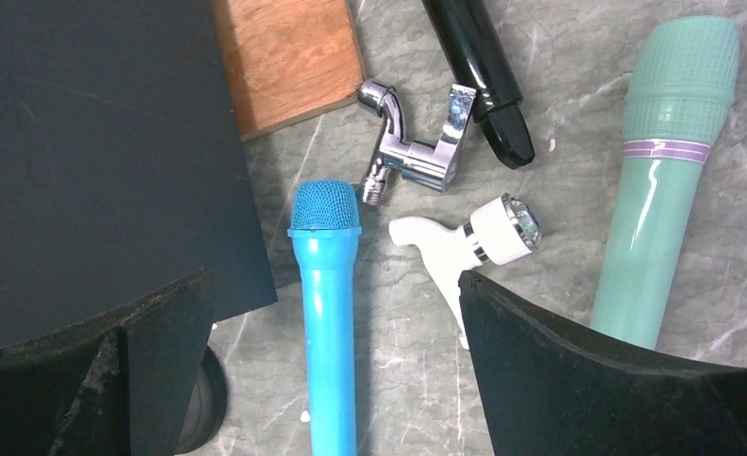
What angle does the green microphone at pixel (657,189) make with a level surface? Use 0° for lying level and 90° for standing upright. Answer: 6°
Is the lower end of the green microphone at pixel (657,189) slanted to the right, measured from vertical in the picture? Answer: nope
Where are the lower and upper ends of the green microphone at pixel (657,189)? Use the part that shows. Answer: (617,339) and (704,16)
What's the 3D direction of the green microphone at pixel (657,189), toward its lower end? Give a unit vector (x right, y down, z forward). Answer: x=-0.13, y=0.97, z=0.19
